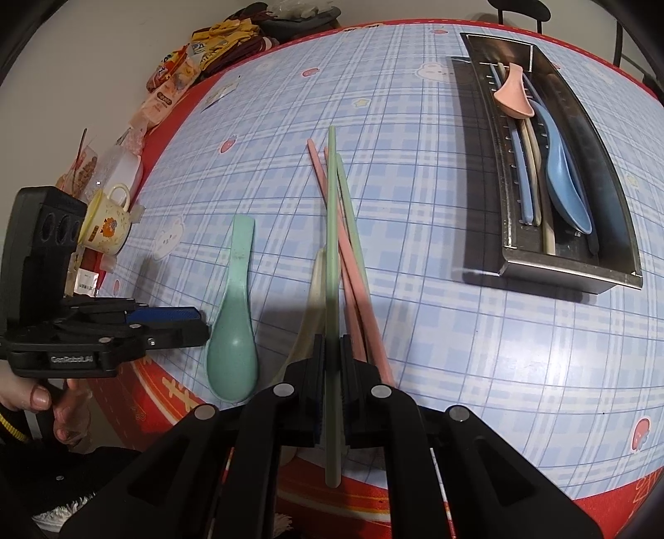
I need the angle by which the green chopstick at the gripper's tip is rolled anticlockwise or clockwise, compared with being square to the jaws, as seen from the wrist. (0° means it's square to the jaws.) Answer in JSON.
{"direction": "none", "degrees": 0}

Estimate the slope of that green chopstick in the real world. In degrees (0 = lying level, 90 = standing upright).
7°

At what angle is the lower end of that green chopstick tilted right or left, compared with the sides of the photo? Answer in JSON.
{"direction": "none", "degrees": 0}

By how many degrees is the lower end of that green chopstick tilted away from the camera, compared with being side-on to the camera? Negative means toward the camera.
-25

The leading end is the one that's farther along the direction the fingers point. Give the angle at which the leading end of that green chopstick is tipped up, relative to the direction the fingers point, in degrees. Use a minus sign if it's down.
48

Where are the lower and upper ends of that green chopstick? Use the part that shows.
<333, 487> and <331, 158>

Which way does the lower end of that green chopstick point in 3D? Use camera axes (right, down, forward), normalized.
(0.01, 0.88, -0.48)

